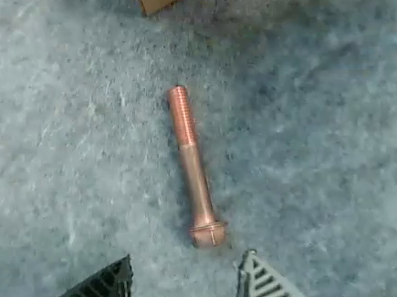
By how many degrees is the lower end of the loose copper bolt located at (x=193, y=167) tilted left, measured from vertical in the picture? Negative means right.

-13

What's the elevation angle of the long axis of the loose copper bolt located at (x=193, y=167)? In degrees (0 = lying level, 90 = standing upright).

3°

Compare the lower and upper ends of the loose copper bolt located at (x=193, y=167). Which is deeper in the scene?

The upper end

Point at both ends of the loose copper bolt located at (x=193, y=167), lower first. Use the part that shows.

(x=210, y=246) and (x=174, y=86)

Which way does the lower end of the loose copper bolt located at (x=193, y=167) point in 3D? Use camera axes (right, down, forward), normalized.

(0.22, 0.96, -0.20)

